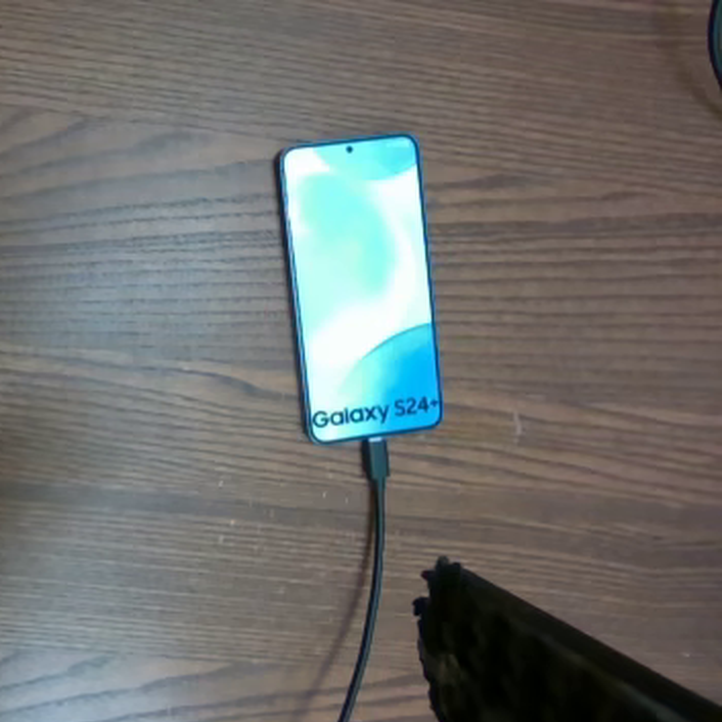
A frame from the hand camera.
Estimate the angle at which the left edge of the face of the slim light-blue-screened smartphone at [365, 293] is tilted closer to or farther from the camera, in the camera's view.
Closer by 27 degrees
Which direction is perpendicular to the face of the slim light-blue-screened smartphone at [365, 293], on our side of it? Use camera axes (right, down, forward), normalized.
x=0.46, y=0.06, z=-0.89
